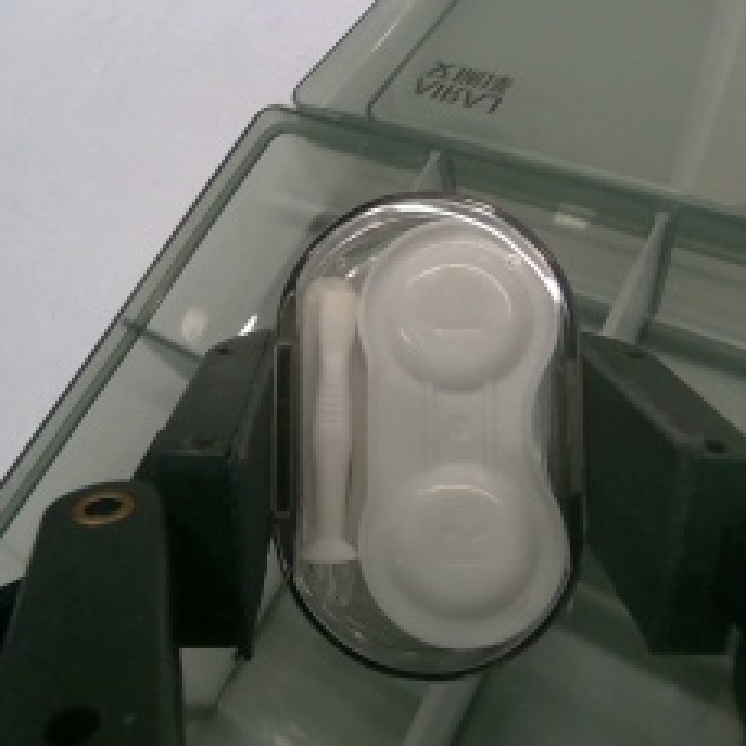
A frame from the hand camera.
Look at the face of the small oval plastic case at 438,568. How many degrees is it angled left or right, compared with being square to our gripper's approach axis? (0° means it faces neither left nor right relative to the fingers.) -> Left by 1 degree
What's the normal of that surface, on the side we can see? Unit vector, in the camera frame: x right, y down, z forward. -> [0.01, -0.16, -0.99]
